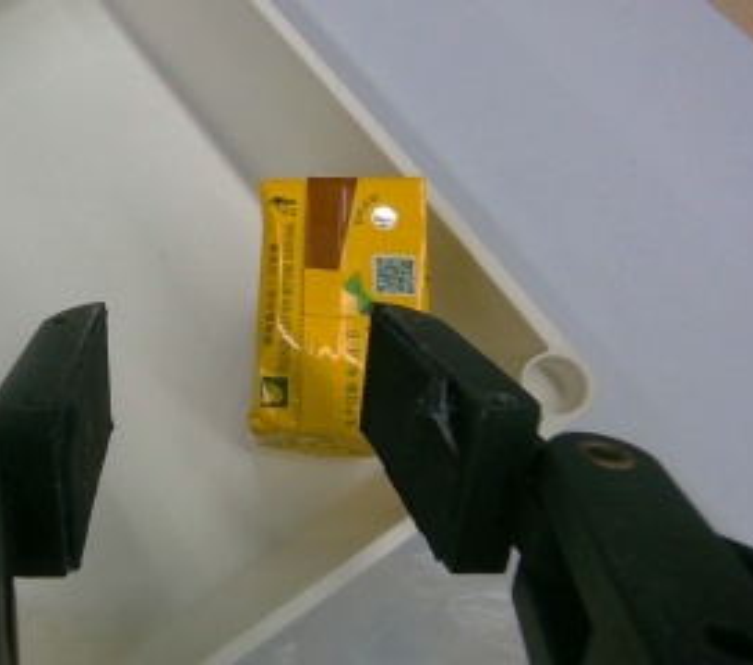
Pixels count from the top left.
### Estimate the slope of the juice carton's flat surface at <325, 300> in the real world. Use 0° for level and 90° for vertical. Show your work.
Normal (right, down, forward): [0.18, -0.16, -0.97]
Up: [0.19, -0.22, -0.96]
Result: 3°

